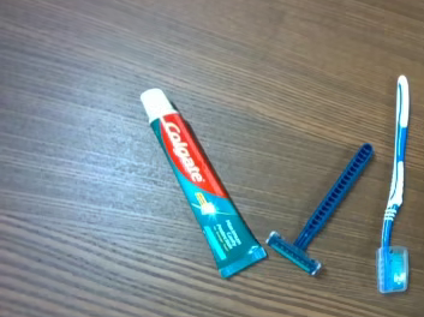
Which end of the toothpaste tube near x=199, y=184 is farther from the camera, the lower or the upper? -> upper
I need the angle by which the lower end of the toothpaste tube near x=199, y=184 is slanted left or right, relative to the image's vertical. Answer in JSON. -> {"direction": "right", "degrees": 28}
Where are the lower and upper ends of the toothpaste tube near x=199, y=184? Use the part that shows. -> x=243, y=269 and x=150, y=89
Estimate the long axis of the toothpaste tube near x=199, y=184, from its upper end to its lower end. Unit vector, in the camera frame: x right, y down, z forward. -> x=0.41, y=0.88, z=-0.25
